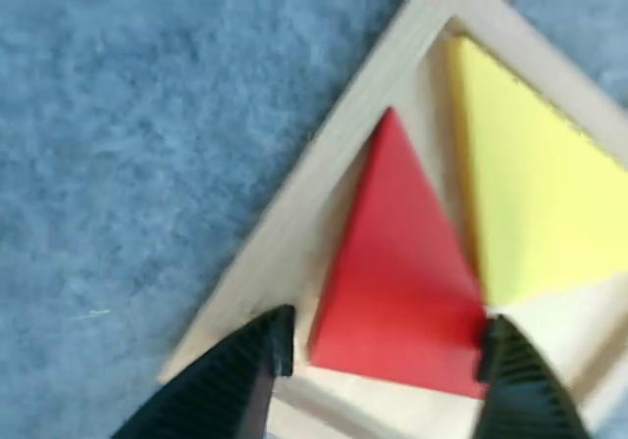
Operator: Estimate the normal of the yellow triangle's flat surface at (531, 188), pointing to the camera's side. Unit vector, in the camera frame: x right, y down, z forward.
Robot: (0.14, 0.21, -0.97)
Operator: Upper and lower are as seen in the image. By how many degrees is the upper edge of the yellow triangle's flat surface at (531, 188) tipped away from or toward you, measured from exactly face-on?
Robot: 11 degrees toward
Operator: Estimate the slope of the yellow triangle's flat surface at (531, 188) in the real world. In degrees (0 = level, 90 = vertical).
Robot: 1 degree
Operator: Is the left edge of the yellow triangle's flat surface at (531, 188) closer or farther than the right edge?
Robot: closer
